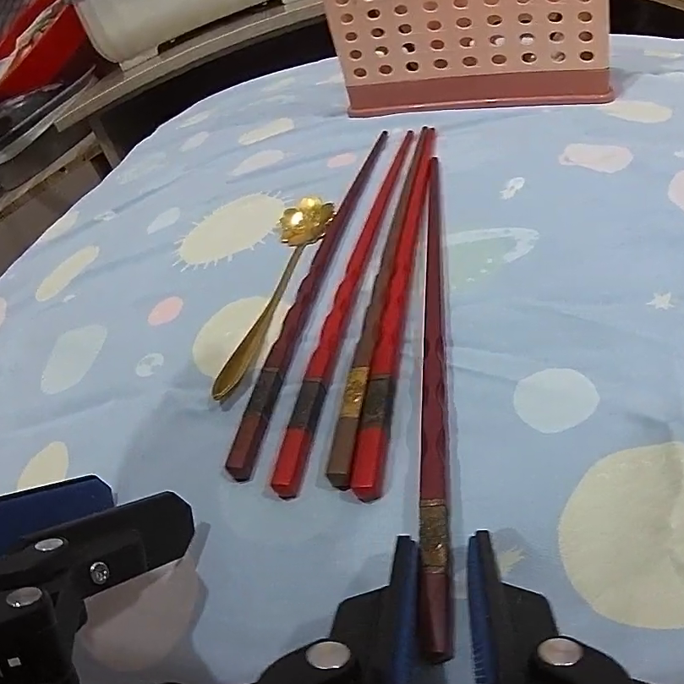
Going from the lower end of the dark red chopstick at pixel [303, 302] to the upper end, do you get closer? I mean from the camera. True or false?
False
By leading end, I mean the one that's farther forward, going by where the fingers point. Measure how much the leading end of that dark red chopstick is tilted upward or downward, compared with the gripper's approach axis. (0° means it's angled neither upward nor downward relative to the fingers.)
Upward by 40°
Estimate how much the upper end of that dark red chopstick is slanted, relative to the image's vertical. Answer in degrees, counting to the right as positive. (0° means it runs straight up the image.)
24
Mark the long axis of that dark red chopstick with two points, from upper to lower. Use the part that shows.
[386, 131] and [234, 479]
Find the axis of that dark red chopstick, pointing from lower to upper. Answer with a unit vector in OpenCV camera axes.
x=0.23, y=-0.71, z=0.67
